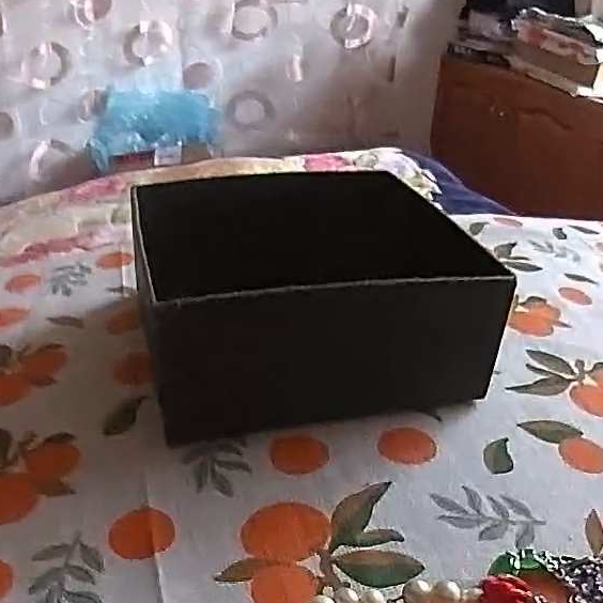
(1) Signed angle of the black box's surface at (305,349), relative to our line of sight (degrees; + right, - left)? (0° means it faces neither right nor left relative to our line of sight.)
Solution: 20
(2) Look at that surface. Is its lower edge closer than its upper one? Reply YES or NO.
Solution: NO
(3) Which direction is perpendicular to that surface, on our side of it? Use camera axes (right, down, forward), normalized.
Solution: x=0.28, y=0.47, z=-0.84
